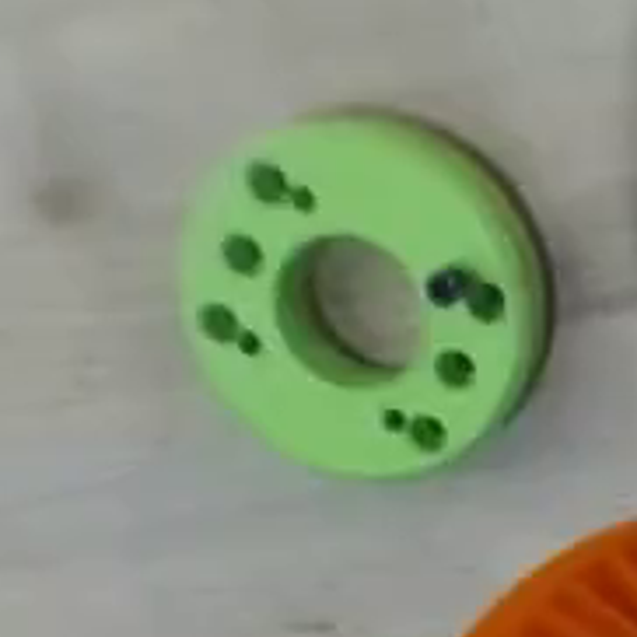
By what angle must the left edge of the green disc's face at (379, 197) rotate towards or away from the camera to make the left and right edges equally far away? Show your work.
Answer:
Normal (right, down, forward): x=-0.41, y=0.26, z=-0.88
Result: Turn it towards the camera by 22°.
